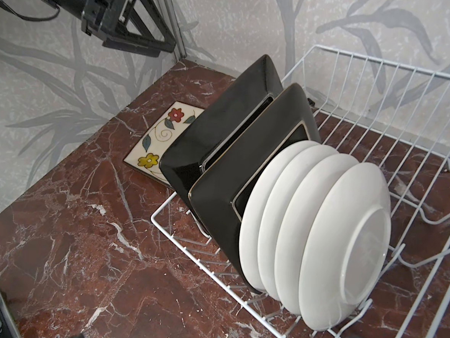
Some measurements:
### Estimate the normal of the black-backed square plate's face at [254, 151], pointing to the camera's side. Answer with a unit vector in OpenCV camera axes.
[0.39, -0.14, -0.91]

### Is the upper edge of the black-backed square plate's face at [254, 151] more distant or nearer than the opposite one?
More distant

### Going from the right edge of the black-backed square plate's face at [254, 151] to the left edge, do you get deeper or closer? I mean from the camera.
Closer

